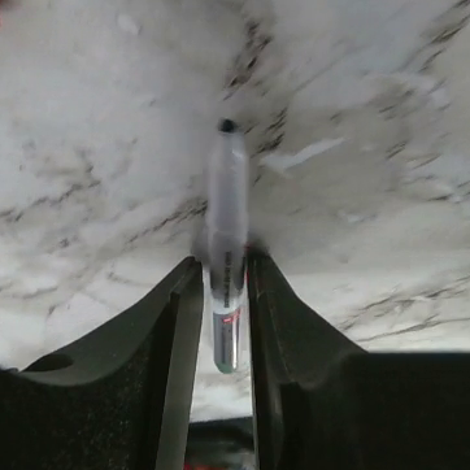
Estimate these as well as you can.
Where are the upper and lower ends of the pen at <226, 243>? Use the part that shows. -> <228, 120> and <225, 372>
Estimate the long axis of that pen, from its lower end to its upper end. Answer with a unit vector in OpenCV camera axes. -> x=0.02, y=-0.67, z=-0.74
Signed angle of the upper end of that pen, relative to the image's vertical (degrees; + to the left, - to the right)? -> -1
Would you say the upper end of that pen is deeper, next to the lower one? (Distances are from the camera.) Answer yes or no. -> No
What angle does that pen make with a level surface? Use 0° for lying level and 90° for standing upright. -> 8°
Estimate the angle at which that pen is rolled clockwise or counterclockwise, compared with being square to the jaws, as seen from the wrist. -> 2° CW
